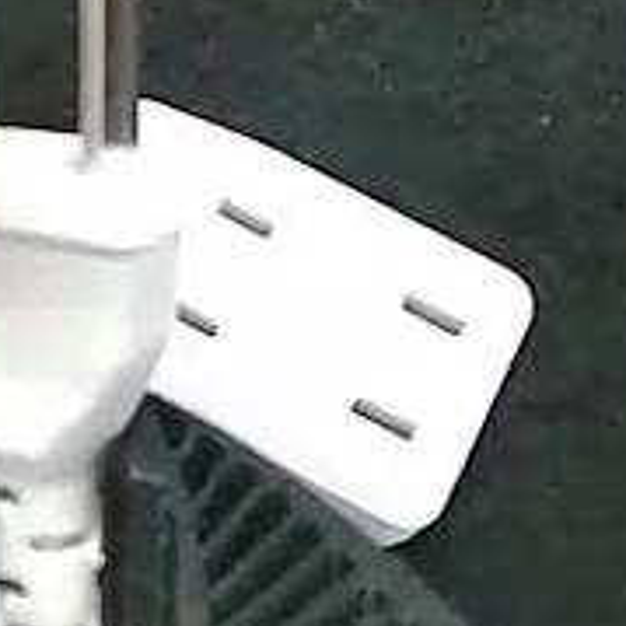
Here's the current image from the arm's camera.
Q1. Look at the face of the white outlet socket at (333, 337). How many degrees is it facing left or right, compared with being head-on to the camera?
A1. Right by 8°

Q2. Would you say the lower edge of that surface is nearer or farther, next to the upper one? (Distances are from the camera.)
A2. Nearer

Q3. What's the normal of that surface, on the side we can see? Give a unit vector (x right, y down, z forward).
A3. (0.12, -0.24, -0.96)

